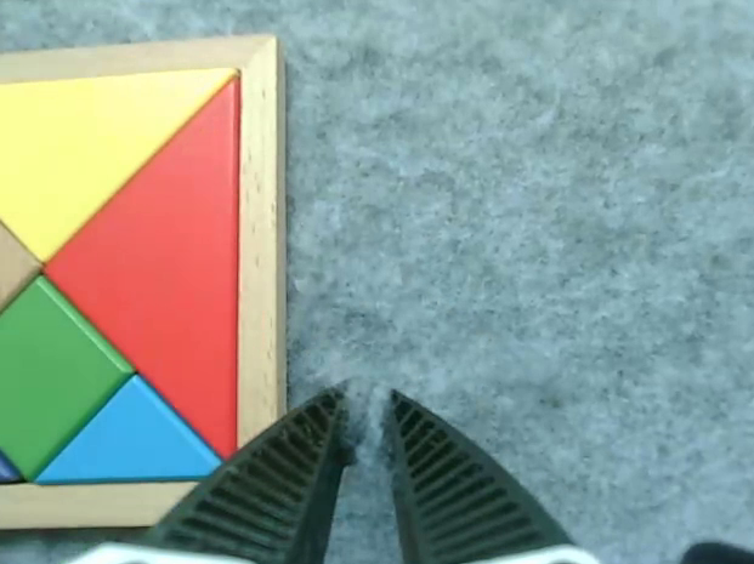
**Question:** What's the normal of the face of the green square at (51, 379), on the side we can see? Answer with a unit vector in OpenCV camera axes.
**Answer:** (-0.09, -0.16, -0.98)

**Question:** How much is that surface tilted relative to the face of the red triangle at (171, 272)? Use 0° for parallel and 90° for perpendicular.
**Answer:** 1°

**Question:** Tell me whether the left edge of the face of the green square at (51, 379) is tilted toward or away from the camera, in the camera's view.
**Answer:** away

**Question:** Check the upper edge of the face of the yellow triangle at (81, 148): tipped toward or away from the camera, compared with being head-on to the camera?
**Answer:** away

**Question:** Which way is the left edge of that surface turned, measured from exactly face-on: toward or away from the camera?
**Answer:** away

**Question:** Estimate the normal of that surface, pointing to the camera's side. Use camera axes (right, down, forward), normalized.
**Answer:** (-0.08, -0.17, -0.98)

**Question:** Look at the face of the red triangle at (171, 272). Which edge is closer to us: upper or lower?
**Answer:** lower

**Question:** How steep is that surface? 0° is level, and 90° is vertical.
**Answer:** 1°

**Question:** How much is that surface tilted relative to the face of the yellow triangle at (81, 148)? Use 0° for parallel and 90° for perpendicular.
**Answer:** 1°

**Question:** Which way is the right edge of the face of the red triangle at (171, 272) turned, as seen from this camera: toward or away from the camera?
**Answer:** toward

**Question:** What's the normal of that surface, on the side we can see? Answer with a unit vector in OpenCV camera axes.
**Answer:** (-0.07, -0.16, -0.98)

